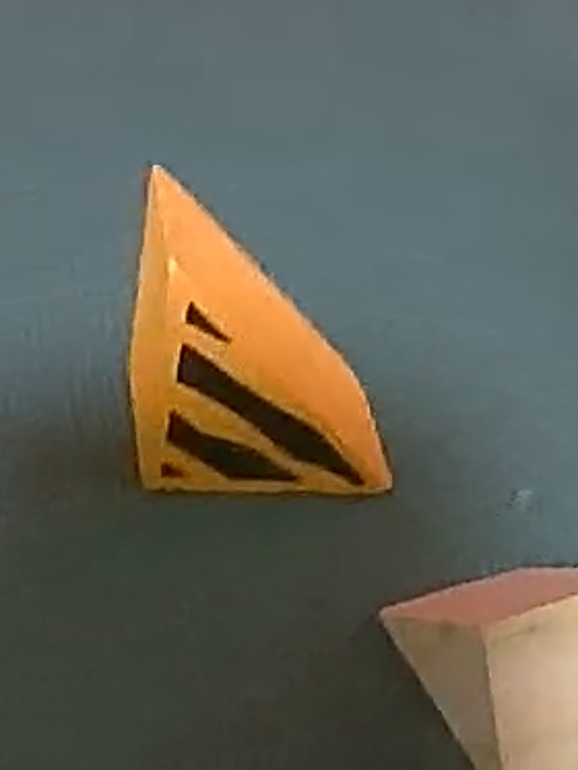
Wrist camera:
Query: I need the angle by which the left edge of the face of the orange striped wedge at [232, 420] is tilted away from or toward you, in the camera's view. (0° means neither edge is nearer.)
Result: toward me by 12°
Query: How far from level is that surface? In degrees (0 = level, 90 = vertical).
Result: 89°
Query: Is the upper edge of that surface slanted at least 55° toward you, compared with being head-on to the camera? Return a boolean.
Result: false
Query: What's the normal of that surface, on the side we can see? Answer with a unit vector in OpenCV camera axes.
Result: x=0.19, y=0.62, z=-0.76
